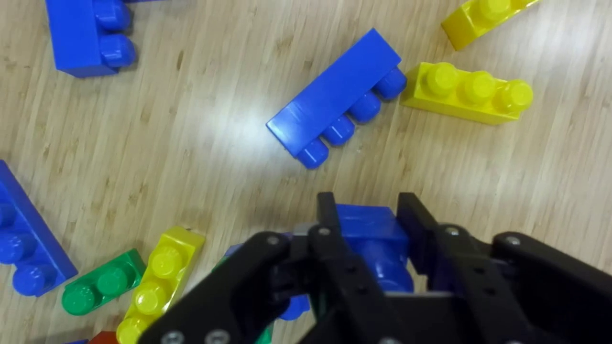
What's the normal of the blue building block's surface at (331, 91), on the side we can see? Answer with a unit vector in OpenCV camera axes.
x=0.07, y=0.01, z=-1.00
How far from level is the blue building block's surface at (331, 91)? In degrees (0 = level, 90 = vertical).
1 deg
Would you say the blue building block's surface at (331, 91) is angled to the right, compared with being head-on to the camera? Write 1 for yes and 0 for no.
1
